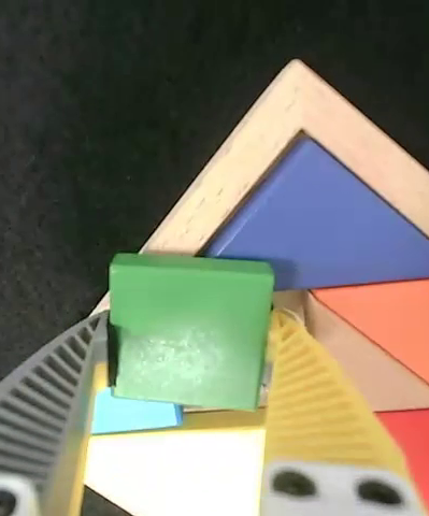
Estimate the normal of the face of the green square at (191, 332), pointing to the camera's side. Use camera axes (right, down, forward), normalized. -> [0.01, 0.35, -0.94]
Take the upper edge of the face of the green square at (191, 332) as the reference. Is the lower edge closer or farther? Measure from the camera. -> farther
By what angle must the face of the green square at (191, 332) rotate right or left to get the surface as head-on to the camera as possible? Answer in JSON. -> {"turn": "right", "degrees": 2}
